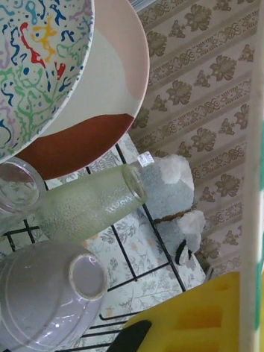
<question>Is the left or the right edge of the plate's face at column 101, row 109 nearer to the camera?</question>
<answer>right</answer>
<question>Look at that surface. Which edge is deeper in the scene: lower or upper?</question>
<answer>upper</answer>
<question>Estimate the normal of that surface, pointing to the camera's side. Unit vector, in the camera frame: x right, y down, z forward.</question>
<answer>(-0.35, -0.11, -0.93)</answer>
